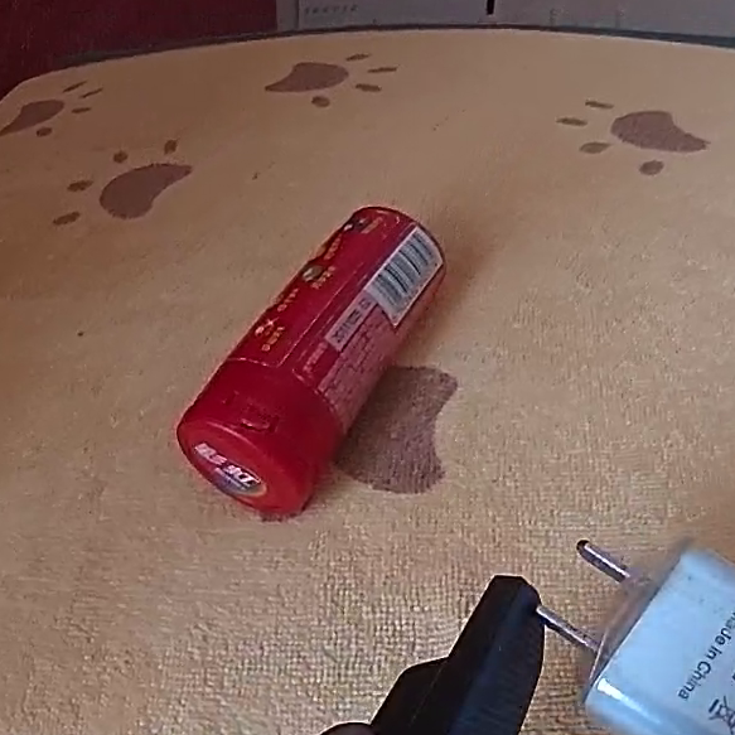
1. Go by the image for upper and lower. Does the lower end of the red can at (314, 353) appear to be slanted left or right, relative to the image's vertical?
left
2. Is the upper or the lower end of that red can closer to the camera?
the lower end
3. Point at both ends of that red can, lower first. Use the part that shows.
(223, 494) and (415, 218)
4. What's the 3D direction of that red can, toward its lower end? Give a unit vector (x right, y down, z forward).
(-0.43, 0.66, -0.61)
